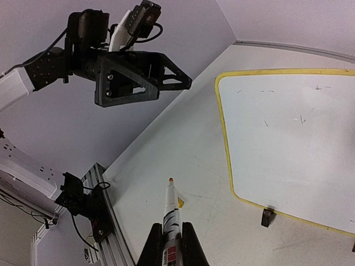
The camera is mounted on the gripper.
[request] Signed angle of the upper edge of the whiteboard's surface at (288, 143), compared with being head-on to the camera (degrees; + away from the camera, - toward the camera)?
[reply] -30
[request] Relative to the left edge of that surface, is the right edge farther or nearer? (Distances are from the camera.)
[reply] nearer
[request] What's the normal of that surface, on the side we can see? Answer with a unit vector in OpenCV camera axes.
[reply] [-0.70, 0.45, -0.56]
